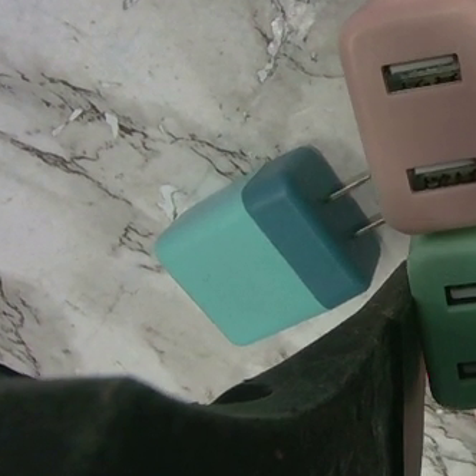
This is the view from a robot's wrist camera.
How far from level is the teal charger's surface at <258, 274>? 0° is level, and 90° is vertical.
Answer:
3°
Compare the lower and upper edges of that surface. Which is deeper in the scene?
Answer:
lower
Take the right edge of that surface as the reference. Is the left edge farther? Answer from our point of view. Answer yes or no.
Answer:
yes
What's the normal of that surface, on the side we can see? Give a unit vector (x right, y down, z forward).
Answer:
(-0.35, 0.49, -0.80)
